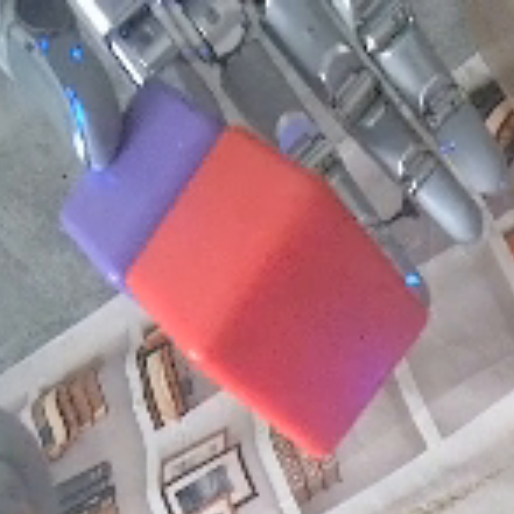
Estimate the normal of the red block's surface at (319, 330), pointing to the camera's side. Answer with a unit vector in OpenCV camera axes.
[0.27, 0.21, -0.94]
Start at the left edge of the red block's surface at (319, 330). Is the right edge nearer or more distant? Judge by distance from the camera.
More distant
